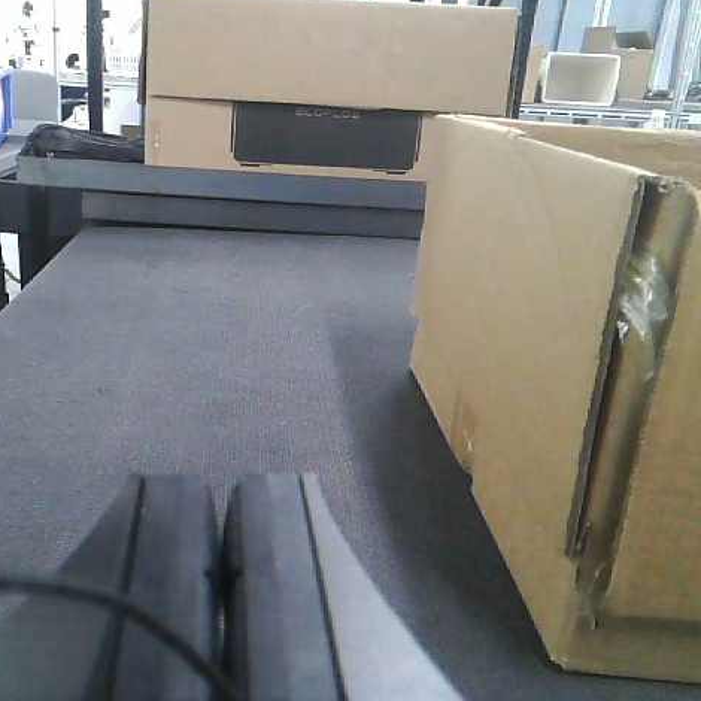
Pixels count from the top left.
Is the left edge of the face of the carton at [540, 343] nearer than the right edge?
No.
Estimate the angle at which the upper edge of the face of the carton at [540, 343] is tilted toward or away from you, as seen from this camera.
0°.
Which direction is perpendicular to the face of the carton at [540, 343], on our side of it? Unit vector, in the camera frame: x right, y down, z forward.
[-0.99, -0.01, -0.12]
